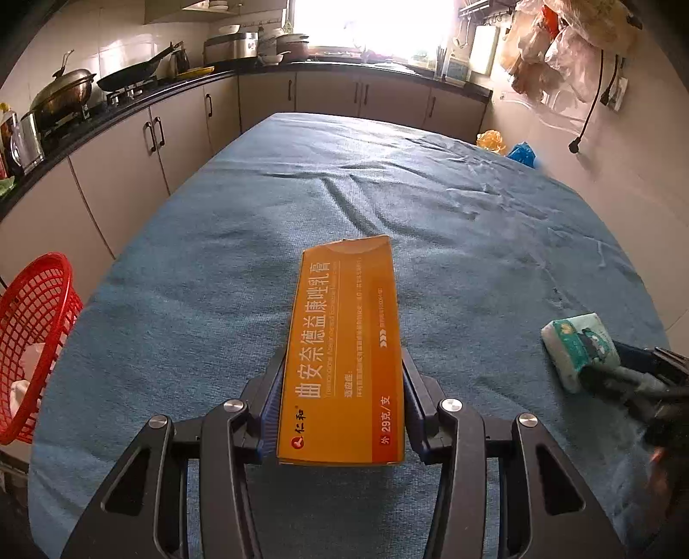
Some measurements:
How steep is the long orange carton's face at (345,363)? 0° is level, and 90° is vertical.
13 degrees.

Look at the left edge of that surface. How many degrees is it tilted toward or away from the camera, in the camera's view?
Away by 6 degrees.

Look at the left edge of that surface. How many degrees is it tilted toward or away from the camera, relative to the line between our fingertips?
Away by 7 degrees.

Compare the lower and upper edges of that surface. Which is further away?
Upper.

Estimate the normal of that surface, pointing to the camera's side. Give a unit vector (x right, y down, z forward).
[-0.11, -0.60, -0.80]

